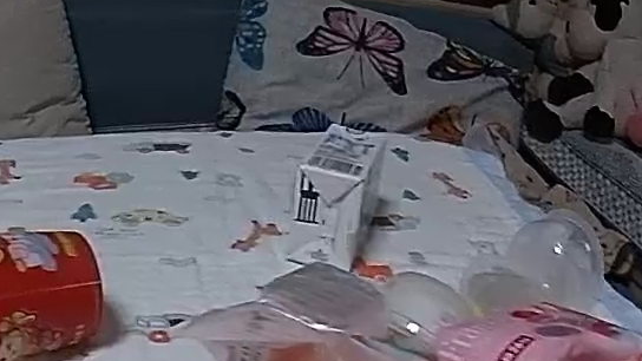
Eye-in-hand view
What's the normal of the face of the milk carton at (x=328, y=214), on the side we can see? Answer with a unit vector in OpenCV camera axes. x=-0.21, y=0.31, z=-0.93
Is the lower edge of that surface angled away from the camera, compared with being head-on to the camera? yes
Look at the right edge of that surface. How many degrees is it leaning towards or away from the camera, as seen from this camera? 13° towards
